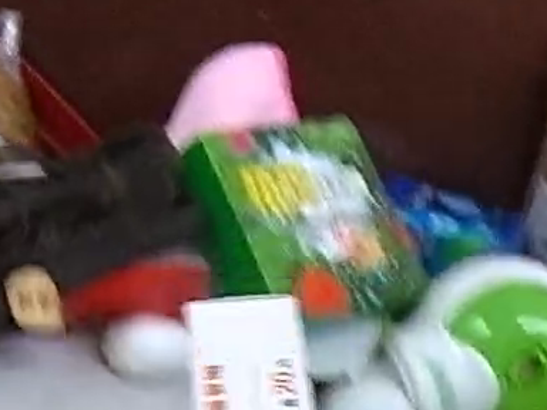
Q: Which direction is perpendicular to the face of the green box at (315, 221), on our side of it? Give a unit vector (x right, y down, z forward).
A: [0.54, -0.46, -0.71]
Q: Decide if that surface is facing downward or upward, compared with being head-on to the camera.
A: Upward.
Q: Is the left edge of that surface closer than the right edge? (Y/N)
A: Y
